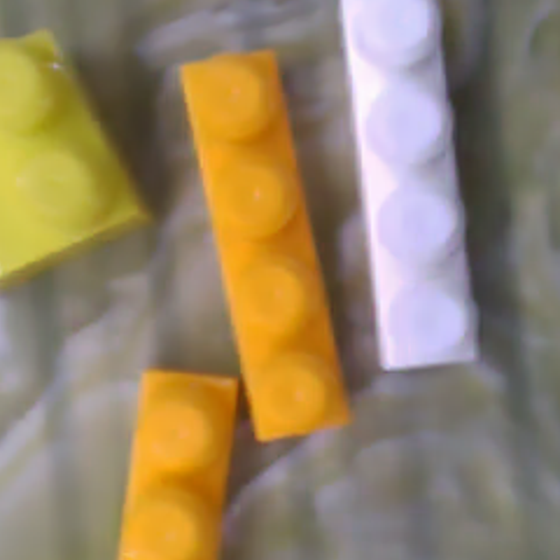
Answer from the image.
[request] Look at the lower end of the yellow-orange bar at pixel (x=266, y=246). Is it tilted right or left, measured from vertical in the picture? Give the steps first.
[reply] Ends: lower (x=304, y=433); upper (x=227, y=54)
Result: Right.
